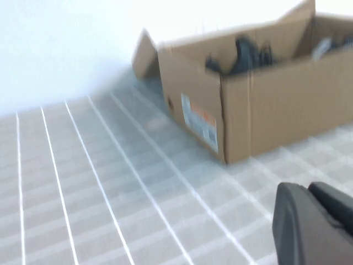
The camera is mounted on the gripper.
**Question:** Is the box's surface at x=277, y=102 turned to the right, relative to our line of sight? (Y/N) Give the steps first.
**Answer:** Normal (right, down, forward): (0.38, 0.45, -0.81)
Result: Y

